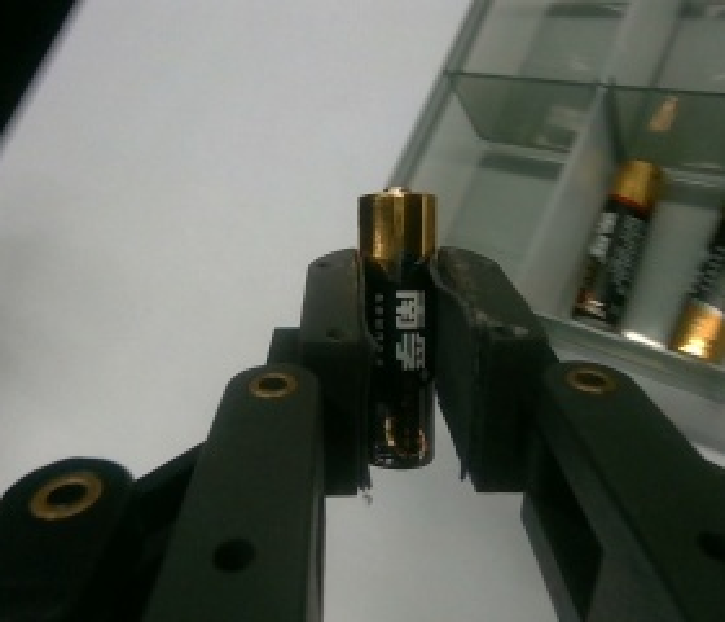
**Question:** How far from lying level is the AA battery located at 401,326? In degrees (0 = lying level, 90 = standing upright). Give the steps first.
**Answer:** Ends: upper 396,187; lower 405,467
Axis, lower to upper (right, down, forward): x=-0.03, y=-1.00, z=0.04
Up: x=-0.46, y=-0.30, z=-0.84
Result: 16°.

